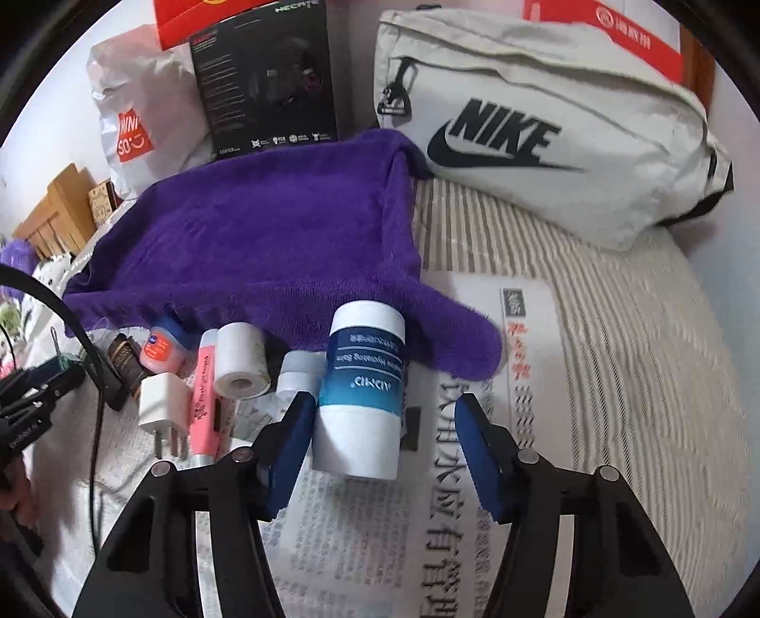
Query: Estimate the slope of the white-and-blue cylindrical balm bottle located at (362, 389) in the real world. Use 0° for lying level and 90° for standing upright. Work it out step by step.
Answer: Ends: lower (354, 476); upper (370, 300)
Axis, upper to lower (right, down, forward): (-0.07, 0.84, -0.54)
Up: (-0.03, -0.62, -0.78)
Result: 6°.
